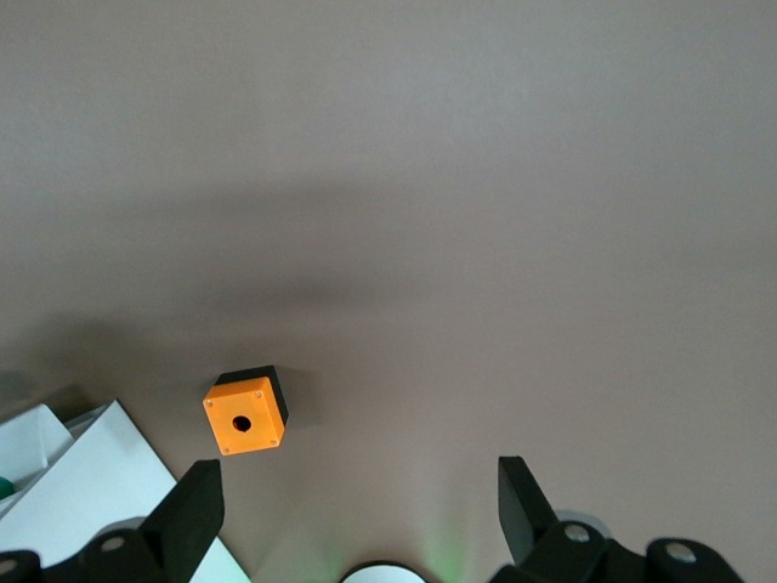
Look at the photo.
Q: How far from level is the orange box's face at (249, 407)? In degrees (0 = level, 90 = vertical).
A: 1°
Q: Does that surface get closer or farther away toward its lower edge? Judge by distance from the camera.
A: farther away
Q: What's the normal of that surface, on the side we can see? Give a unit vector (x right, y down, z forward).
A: [0.01, 0.34, -0.94]
